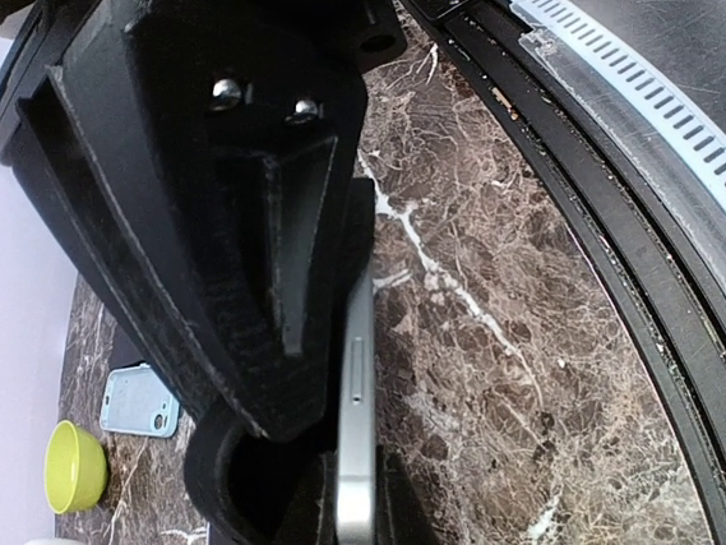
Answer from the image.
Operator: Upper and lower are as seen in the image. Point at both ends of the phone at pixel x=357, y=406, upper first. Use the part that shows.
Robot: x=359, y=267 and x=353, y=544
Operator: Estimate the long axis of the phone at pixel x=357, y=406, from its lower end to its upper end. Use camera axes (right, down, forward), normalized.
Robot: x=0.00, y=-0.64, z=0.77
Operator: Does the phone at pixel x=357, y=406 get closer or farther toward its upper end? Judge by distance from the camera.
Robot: farther
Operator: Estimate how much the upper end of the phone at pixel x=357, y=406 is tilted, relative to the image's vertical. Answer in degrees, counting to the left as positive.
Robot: -1
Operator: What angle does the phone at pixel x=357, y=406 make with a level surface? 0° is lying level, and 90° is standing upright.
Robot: 21 degrees
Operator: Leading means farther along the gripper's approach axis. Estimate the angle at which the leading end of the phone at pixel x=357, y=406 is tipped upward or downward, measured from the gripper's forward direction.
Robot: up by 11 degrees
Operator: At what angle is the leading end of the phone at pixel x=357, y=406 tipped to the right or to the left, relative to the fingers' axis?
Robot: right by 2 degrees
